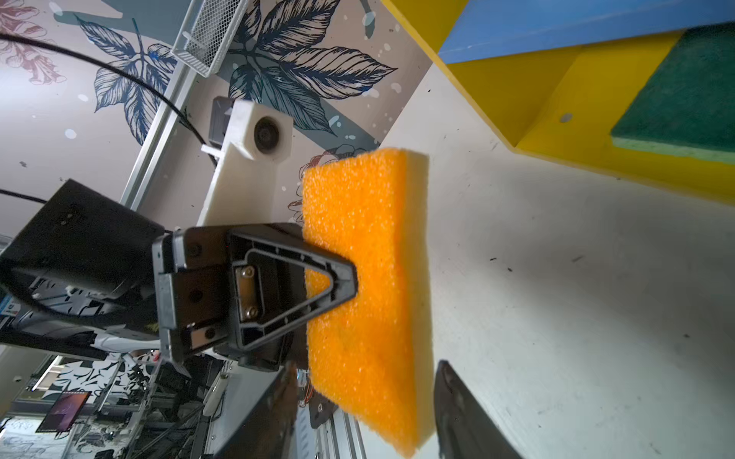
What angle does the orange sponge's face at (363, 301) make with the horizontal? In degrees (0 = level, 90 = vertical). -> 31 degrees
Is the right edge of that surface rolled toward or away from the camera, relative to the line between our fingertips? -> toward the camera
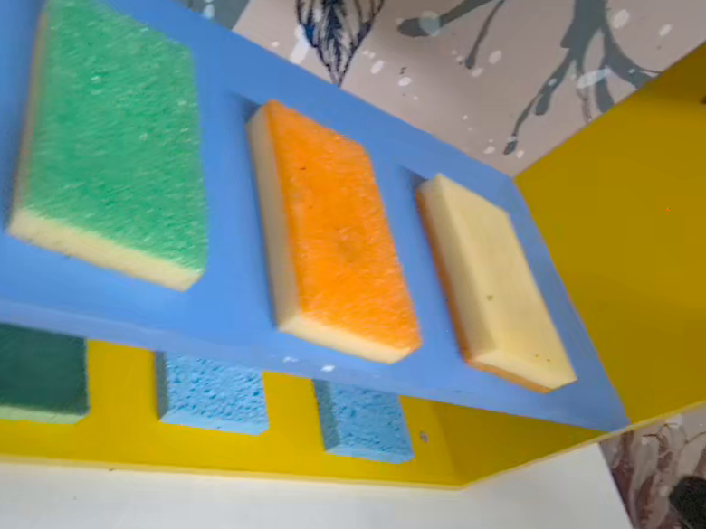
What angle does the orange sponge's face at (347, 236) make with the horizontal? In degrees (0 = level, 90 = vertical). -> 0 degrees
